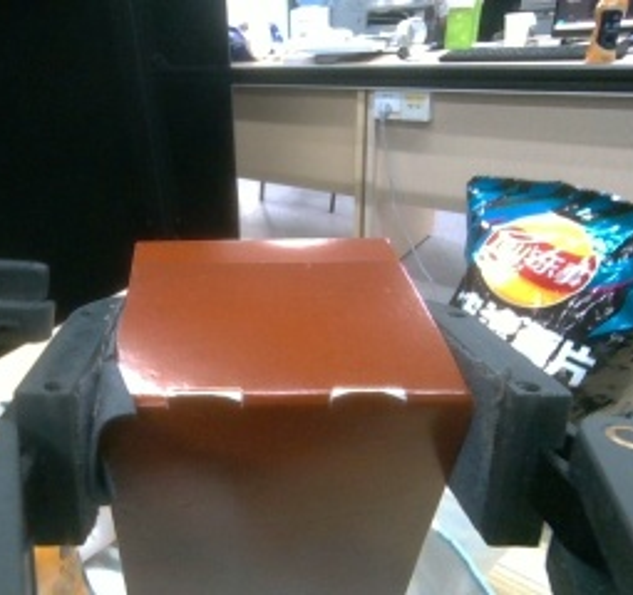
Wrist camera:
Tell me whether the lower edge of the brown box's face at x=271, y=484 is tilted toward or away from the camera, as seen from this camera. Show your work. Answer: Normal (right, down, forward): x=0.19, y=0.49, z=-0.85
Result: Away from the camera
